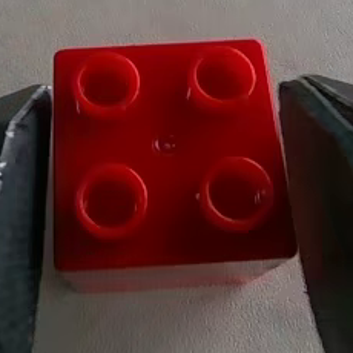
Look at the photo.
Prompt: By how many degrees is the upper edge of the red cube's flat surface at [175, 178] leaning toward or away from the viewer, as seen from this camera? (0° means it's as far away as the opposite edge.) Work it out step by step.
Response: Normal (right, down, forward): [0.06, -0.12, -0.99]
Result: 7° away from the viewer

